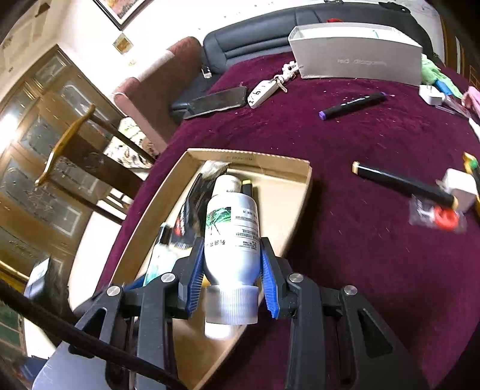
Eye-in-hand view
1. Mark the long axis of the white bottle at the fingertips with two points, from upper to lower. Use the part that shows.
230,175 and 231,324
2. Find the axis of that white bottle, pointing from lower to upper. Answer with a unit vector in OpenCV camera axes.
x=-0.03, y=-0.85, z=0.52
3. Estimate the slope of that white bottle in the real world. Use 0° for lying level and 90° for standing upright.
1°.
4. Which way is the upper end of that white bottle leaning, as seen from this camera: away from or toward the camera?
Away from the camera.
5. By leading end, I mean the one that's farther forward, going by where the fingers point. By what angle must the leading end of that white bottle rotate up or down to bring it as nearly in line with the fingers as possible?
Turn it down by 45°.
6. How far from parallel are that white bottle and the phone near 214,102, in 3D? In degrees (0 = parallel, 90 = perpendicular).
80°.
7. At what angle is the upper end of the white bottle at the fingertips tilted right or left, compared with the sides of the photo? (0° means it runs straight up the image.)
0°.
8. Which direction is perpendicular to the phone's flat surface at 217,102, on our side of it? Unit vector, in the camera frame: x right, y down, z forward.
x=-0.35, y=-0.40, z=-0.85
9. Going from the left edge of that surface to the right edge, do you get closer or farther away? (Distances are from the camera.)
Closer.
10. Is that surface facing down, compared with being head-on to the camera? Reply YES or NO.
NO
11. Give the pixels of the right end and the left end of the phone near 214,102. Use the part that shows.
248,94 and 181,113
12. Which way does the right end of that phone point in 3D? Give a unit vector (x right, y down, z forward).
x=0.93, y=-0.05, z=-0.35
